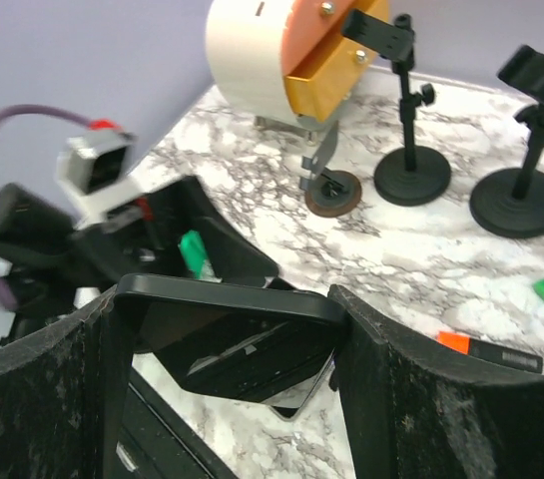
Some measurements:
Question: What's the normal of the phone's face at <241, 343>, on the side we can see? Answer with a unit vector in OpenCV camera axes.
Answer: [-0.07, 0.79, -0.61]

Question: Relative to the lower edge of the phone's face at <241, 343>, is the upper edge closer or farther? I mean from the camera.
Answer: closer

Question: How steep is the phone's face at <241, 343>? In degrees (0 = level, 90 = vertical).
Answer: 84°

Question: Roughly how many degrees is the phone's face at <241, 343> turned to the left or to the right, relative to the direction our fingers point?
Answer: left by 6°

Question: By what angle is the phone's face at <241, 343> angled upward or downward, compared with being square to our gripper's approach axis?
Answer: down by 3°

